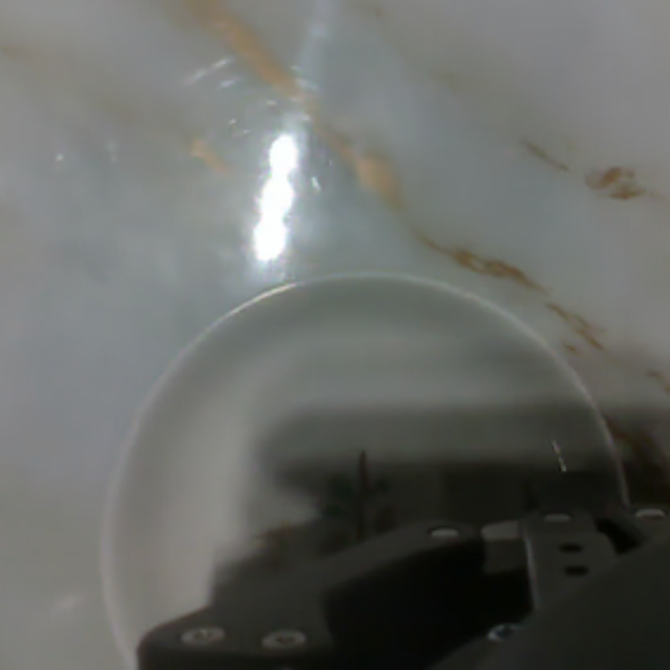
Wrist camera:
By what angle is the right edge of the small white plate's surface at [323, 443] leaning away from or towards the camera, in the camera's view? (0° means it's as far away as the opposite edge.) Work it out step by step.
Normal (right, down, forward): x=0.02, y=0.03, z=-1.00
Result: away by 1°
